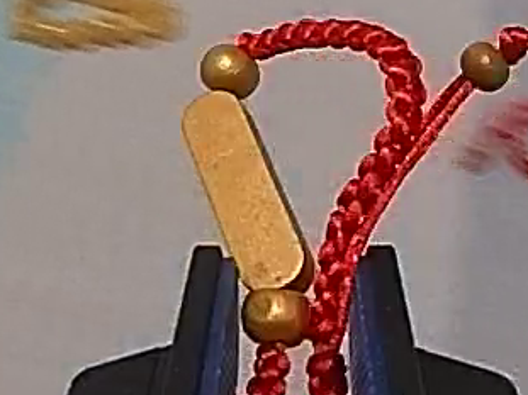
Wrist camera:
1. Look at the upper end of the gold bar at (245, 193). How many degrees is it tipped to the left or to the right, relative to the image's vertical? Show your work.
Ends: upper (205, 92); lower (286, 293)
Result: left by 22 degrees
